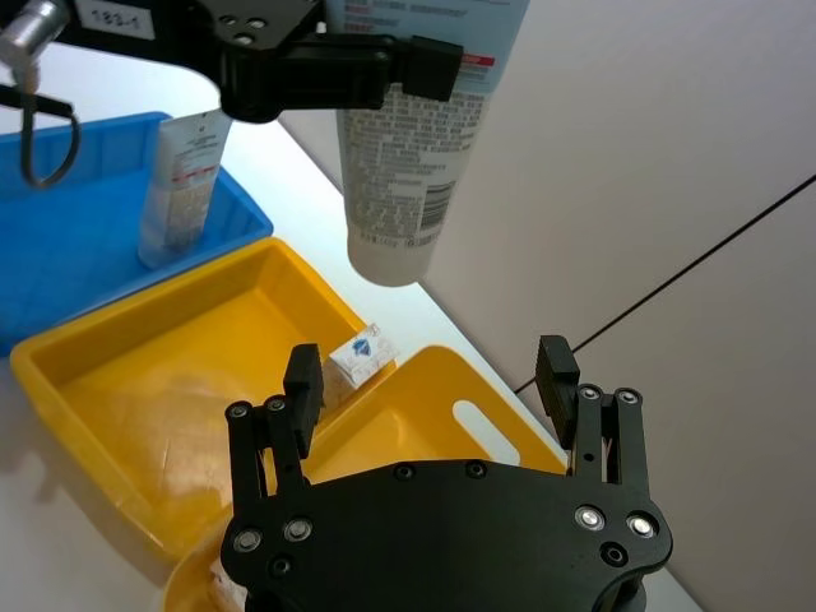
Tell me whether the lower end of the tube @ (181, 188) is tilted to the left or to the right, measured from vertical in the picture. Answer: left
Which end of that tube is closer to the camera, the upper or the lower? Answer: upper
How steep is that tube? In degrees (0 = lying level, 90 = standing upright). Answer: 87 degrees
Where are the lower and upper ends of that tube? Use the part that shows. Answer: (158, 269) and (204, 104)
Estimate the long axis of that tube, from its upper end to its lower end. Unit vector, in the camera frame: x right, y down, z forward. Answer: (-0.50, 0.48, 0.72)
